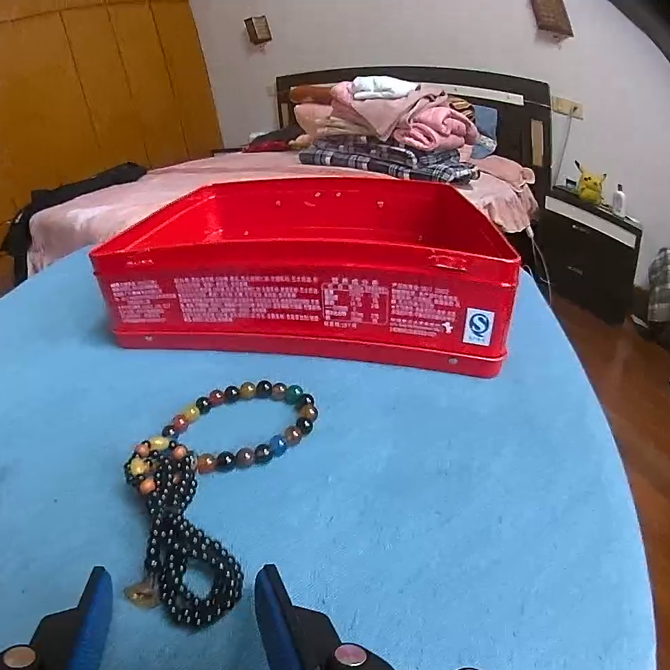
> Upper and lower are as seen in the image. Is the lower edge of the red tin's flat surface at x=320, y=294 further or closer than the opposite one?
Further.
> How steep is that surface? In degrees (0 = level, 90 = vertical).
90 degrees.
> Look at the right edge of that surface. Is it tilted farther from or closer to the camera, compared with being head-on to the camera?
Closer to the camera.
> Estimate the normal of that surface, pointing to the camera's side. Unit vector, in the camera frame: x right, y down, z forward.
[-0.11, 0.47, -0.88]
